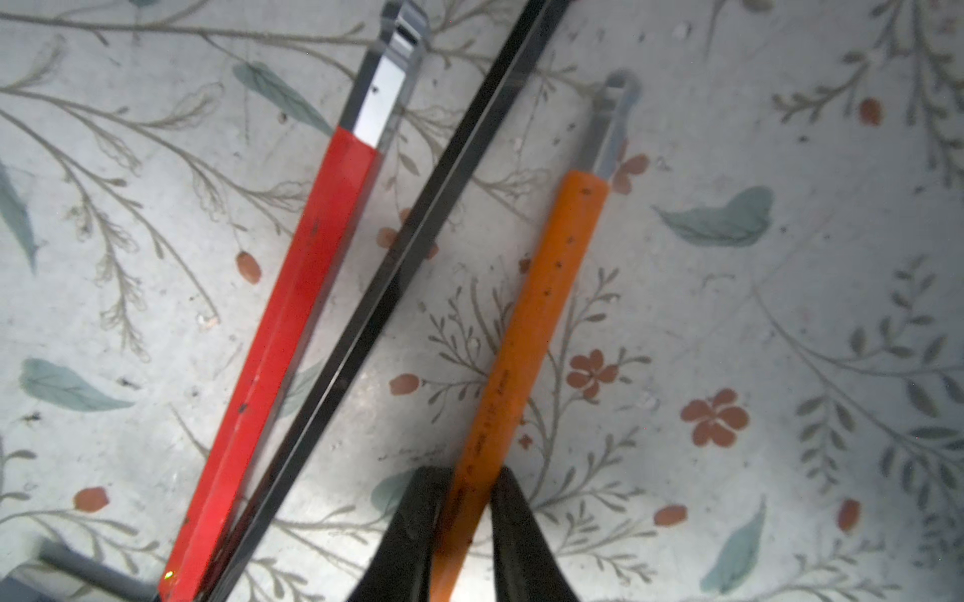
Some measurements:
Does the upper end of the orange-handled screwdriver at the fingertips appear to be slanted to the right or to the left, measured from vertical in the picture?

Right.

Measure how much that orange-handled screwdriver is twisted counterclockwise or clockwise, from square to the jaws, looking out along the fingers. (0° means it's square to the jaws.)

22° CW.

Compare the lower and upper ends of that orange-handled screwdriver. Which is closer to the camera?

Upper.

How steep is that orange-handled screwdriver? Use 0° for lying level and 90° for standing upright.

4°.

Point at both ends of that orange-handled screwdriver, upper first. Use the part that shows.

(x=632, y=73) and (x=428, y=599)

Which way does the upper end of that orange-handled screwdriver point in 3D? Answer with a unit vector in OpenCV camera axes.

x=0.36, y=-0.93, z=-0.10

